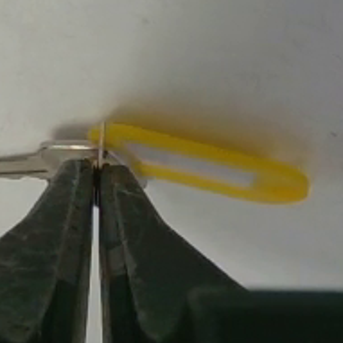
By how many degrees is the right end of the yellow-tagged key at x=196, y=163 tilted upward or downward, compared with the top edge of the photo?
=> 15° down.
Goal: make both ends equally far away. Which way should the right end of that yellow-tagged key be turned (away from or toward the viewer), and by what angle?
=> Turn it 5° toward the viewer.
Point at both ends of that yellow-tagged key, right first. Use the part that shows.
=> x=307, y=194 and x=90, y=134
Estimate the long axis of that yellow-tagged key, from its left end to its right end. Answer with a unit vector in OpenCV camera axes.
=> [0.96, 0.26, 0.06]
